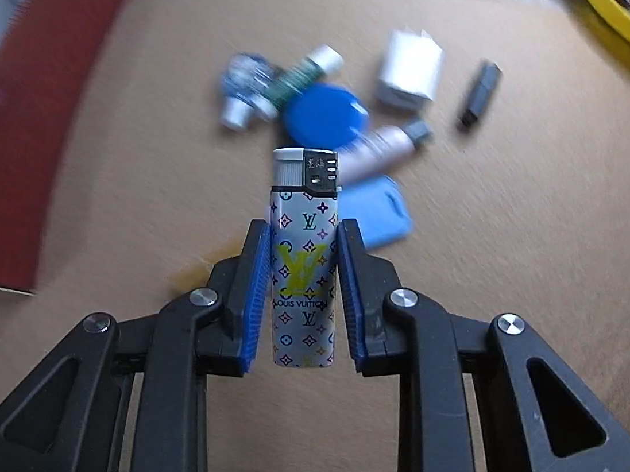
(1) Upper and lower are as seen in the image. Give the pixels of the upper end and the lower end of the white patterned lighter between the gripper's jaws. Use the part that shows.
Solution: (304,147) and (304,368)
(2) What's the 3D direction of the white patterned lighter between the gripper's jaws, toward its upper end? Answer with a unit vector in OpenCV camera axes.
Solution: x=0.00, y=-0.98, z=-0.19
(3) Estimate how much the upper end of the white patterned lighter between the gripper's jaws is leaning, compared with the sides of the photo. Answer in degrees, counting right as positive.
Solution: 0
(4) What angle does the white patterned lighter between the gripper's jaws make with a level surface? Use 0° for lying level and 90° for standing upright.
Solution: 22°
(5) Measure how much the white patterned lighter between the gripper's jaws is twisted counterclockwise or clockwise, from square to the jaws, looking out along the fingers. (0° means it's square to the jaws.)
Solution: 0°
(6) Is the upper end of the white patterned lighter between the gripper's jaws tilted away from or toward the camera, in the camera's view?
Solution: toward
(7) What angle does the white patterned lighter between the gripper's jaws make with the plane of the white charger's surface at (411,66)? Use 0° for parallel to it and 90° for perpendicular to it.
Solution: 20°
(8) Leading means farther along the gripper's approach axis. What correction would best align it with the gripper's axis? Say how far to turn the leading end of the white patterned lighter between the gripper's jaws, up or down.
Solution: turn it down by 70°
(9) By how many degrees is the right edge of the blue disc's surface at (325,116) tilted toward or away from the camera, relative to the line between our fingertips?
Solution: toward by 4°
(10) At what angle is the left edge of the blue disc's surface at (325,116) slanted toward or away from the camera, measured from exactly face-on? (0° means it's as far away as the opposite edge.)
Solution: away by 1°
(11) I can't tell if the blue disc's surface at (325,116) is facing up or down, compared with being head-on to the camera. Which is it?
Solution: up
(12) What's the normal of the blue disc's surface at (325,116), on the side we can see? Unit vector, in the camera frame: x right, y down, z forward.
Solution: x=-0.04, y=-0.18, z=-0.98
